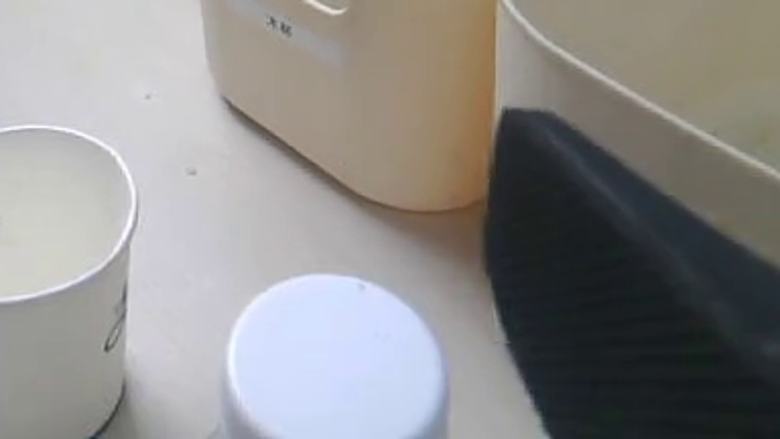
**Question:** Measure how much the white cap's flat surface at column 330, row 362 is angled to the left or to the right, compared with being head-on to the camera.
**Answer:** 1° right

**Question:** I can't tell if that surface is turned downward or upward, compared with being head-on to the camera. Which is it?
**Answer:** up

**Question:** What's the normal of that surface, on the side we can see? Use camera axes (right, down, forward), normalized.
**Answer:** (0.05, -0.74, -0.67)

